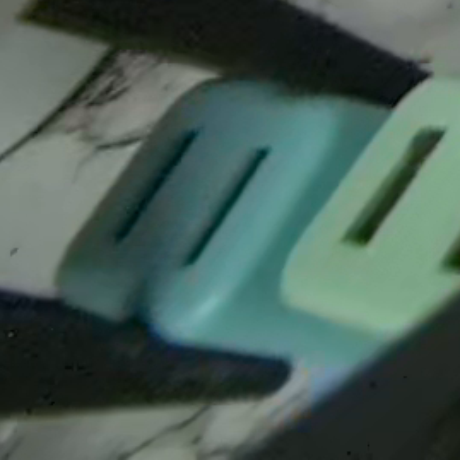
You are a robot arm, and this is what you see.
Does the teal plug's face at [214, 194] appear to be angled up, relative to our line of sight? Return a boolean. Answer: true
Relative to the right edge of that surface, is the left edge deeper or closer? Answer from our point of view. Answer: deeper
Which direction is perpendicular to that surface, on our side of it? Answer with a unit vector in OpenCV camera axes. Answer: [-0.76, -0.36, -0.54]
